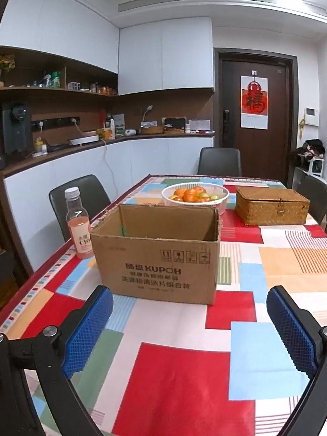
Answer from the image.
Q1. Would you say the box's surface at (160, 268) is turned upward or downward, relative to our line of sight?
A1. Downward

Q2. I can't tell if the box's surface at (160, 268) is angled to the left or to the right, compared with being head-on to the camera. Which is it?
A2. To the left

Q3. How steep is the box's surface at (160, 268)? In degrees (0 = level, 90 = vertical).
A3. 88°

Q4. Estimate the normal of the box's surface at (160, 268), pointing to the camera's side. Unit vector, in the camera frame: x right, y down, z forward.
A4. (-0.23, 0.44, -0.87)

